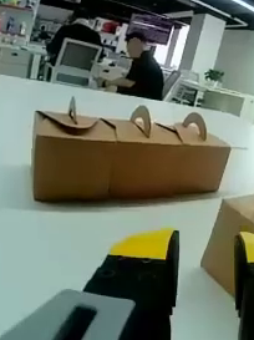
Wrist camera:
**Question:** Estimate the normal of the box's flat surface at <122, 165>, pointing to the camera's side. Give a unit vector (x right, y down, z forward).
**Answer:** [0.38, 0.46, -0.80]

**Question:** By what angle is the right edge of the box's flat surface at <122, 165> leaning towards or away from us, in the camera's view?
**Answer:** 24° away

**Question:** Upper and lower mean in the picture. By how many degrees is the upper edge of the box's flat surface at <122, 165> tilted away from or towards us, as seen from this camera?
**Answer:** 29° towards

